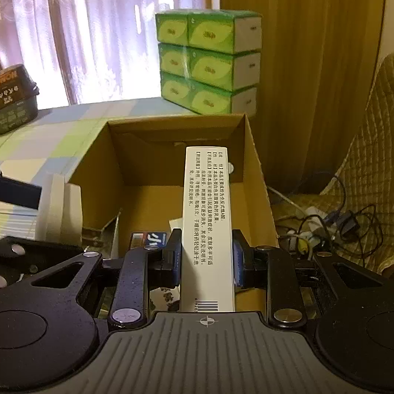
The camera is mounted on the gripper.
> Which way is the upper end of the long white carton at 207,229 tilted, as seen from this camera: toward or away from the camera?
Away.
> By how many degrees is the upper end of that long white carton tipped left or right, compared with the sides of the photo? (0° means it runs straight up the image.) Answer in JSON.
{"direction": "left", "degrees": 1}
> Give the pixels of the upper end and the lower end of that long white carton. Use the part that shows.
205,146 and 208,312
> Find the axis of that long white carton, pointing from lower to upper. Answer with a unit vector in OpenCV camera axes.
(0.01, -0.85, 0.53)
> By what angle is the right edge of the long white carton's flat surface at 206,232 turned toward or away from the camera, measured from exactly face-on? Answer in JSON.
{"direction": "toward", "degrees": 2}
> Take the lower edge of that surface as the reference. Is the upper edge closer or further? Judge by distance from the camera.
Further.
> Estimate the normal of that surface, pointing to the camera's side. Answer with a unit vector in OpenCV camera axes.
(-0.05, -0.53, -0.85)
